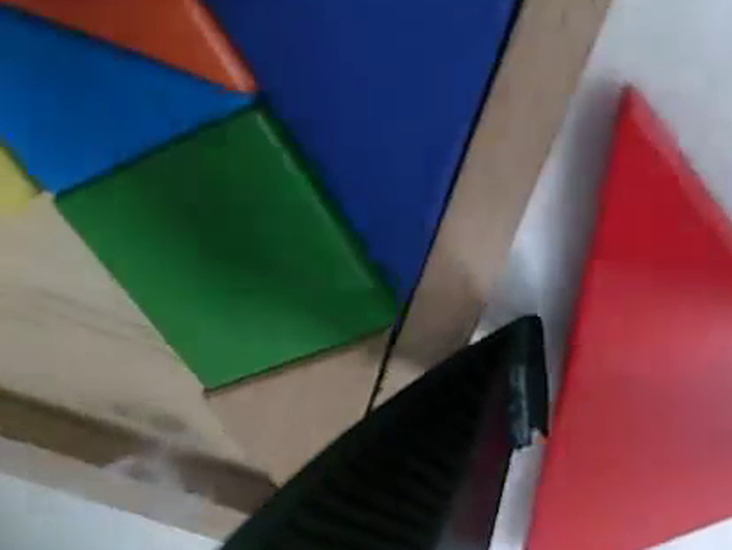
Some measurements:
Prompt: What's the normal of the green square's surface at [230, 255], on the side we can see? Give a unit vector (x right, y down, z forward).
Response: [-0.30, 0.53, -0.80]

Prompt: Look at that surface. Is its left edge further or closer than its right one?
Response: further

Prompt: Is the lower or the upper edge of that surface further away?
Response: lower

